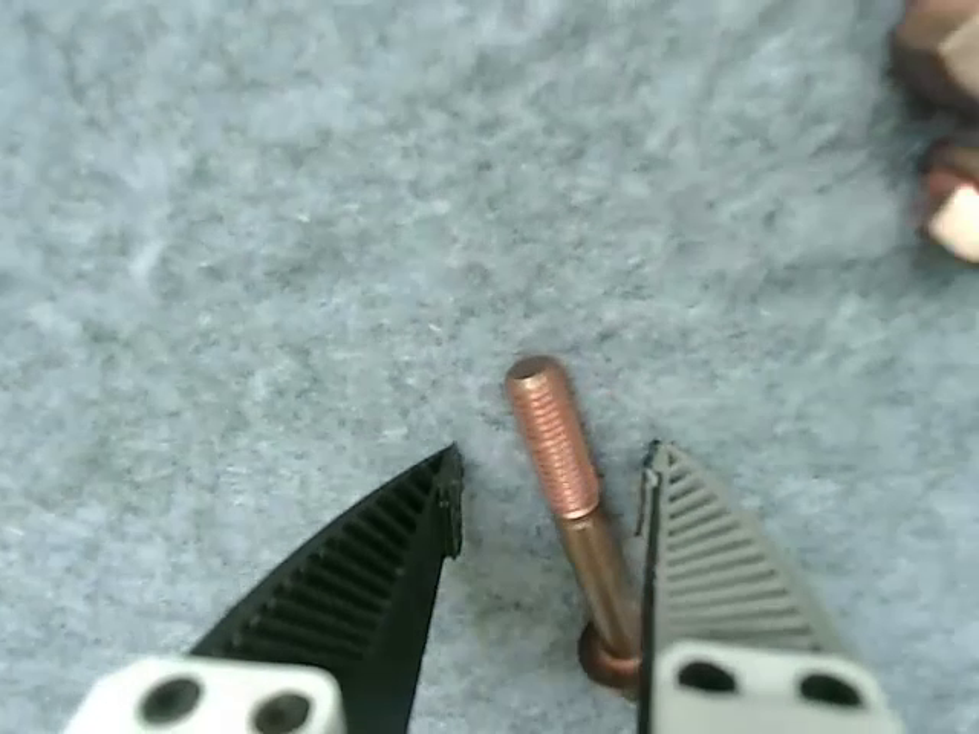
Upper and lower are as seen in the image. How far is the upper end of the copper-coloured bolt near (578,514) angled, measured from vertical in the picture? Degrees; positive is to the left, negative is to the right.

17

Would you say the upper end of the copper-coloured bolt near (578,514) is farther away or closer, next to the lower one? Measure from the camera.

Closer.

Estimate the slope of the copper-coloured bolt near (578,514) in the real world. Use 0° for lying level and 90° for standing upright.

4°.

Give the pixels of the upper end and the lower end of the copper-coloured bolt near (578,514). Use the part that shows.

(531,357) and (633,691)

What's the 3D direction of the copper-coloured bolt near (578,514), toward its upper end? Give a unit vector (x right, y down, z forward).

x=-0.28, y=-0.83, z=-0.47

